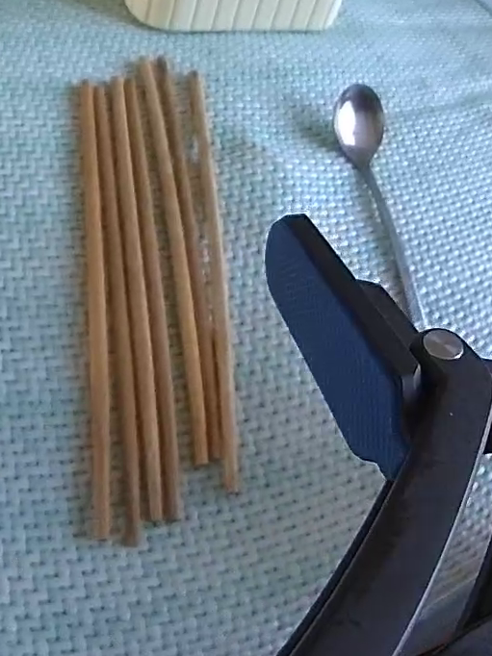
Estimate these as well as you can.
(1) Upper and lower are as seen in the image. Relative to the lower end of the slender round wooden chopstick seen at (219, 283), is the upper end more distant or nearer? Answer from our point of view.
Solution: more distant
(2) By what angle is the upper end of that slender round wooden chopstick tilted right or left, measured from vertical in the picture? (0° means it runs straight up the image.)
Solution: 5 degrees left
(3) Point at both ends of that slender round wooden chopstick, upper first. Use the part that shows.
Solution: (194, 72) and (229, 492)
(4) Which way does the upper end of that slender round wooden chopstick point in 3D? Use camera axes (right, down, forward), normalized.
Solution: [-0.11, -0.90, 0.43]
